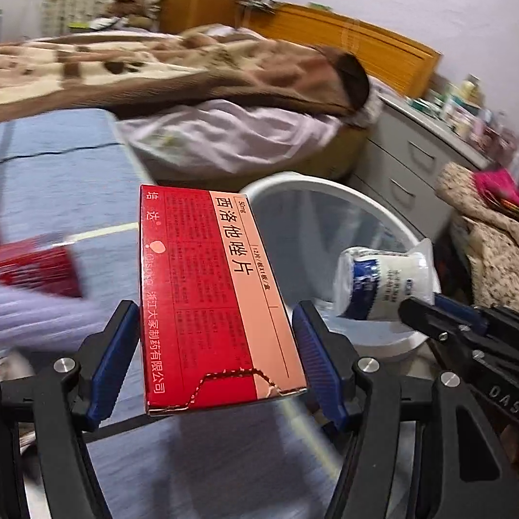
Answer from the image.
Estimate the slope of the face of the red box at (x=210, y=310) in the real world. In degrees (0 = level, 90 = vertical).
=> 4°
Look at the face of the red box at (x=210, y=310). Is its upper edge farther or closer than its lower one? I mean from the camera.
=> farther
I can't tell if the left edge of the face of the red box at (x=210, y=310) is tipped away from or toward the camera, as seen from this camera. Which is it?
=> toward
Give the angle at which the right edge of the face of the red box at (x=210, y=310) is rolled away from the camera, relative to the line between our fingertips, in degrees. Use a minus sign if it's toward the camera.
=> 11
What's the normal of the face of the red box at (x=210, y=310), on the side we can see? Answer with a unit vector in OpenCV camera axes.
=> x=0.31, y=-0.59, z=-0.74
